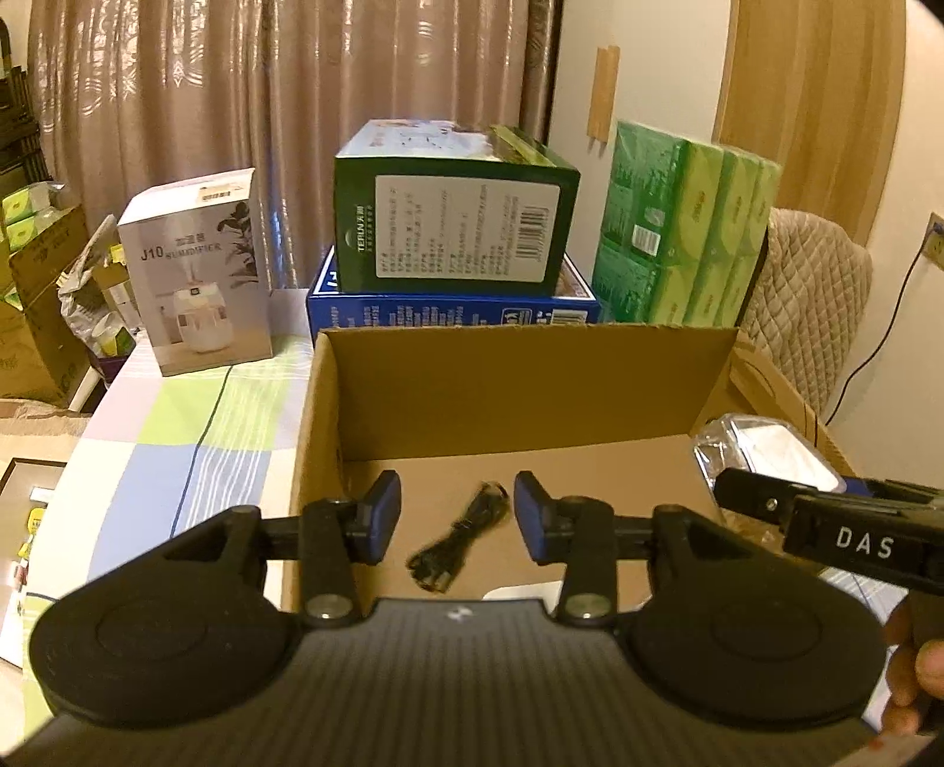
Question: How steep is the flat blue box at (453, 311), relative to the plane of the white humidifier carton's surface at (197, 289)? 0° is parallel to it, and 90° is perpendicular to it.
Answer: 16 degrees.

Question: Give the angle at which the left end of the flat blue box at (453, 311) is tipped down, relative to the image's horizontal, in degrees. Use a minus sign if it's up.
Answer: 0

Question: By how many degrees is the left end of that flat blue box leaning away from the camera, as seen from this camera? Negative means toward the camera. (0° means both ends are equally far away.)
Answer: -5

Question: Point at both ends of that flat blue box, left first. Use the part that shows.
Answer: (305, 313) and (600, 313)

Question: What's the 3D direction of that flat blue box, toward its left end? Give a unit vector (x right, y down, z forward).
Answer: (-0.99, 0.02, -0.12)

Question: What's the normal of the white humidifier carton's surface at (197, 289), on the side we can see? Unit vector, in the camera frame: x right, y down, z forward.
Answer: (0.37, 0.63, -0.69)

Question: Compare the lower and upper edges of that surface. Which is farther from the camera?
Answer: The lower edge.

